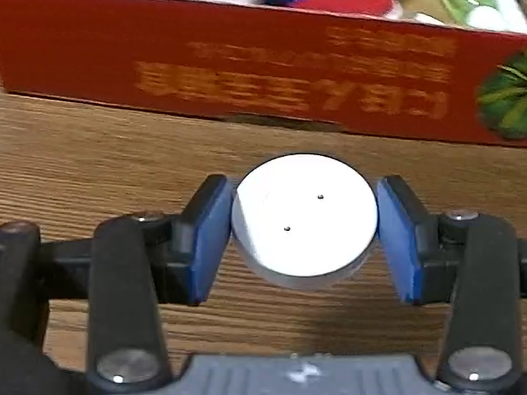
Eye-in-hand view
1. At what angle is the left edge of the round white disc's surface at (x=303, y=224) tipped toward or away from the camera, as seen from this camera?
0°.
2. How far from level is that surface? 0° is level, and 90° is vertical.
12°.
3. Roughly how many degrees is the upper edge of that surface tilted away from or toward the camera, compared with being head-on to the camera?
30° away.
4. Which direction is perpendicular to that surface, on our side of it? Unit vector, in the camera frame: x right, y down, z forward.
[-0.06, -0.54, -0.84]
